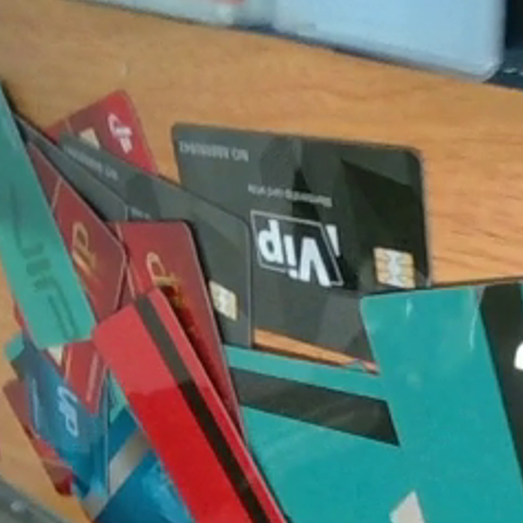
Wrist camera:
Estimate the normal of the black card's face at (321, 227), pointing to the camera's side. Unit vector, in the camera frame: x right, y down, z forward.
[-0.74, 0.31, -0.59]

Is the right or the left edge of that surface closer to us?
the right edge

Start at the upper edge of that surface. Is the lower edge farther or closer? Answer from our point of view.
farther

